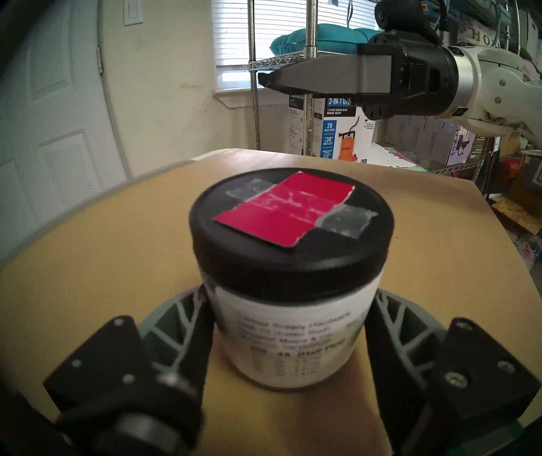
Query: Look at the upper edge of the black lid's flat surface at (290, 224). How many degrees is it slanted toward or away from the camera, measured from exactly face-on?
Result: 52 deg away
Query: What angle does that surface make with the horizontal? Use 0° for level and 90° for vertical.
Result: 6 deg
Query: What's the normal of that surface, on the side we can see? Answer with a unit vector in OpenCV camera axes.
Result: x=0.00, y=-0.77, z=-0.63
